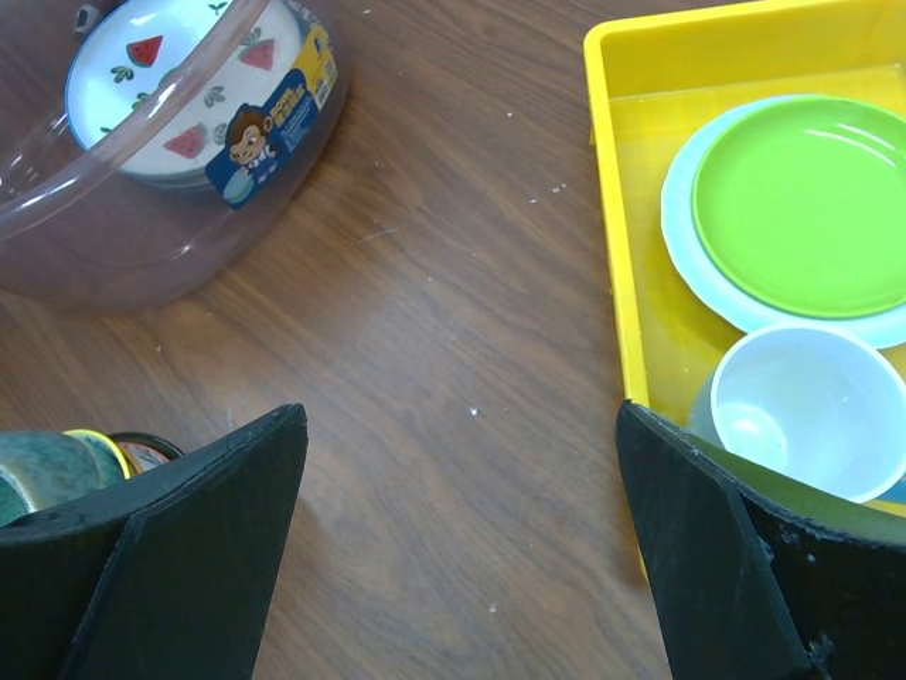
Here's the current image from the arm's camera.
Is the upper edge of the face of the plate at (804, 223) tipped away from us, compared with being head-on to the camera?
yes

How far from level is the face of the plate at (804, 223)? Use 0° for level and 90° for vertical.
3 deg

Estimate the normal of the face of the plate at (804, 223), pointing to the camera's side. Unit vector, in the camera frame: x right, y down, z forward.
[-0.22, -0.31, -0.93]

